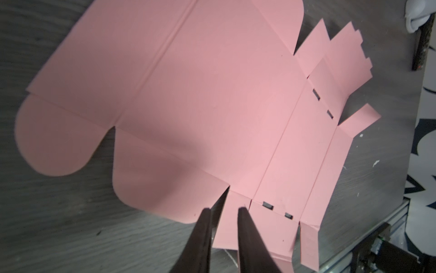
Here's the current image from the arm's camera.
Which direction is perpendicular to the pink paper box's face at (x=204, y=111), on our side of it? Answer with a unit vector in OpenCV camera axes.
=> [0.45, 0.14, -0.88]
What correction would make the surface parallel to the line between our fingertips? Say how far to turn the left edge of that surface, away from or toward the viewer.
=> Turn it away from the viewer by 29 deg
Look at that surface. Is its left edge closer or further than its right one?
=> Closer
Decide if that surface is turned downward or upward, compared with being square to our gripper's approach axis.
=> Up
